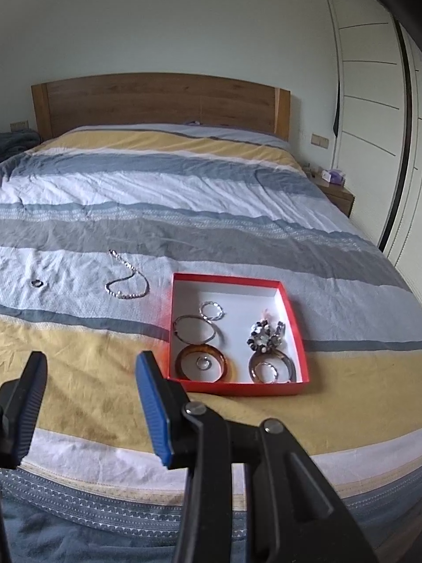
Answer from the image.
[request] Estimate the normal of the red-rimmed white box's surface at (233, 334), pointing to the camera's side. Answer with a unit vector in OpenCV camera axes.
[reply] [0.17, -0.75, -0.64]
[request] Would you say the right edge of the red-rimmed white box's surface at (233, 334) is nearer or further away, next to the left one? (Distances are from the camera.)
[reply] further away
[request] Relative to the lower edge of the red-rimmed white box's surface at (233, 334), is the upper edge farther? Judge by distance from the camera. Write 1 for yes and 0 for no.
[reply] 1
